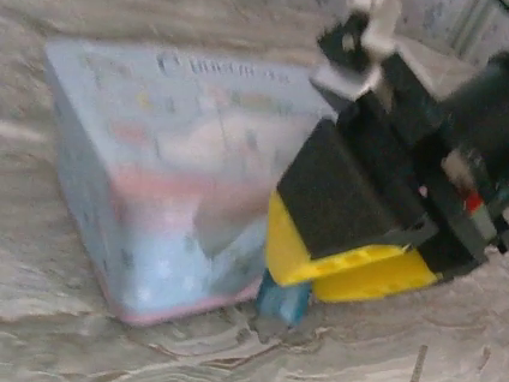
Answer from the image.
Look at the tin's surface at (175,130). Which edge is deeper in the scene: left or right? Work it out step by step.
Normal (right, down, forward): x=0.26, y=-0.74, z=-0.62
Result: The right edge.
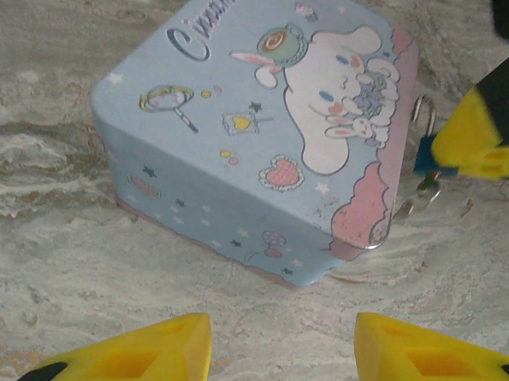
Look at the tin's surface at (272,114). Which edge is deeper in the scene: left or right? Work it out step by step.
Normal (right, down, forward): x=0.25, y=-0.50, z=-0.83
Result: The right edge.
